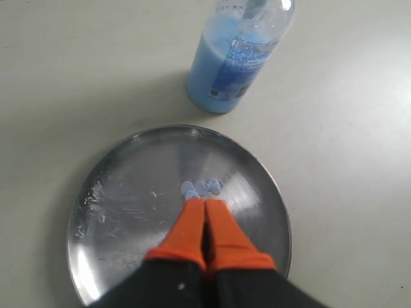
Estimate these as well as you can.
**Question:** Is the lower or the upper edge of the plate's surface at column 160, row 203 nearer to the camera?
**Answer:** Lower

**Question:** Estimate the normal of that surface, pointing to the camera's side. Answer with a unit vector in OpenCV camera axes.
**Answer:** (0.23, -0.36, -0.90)

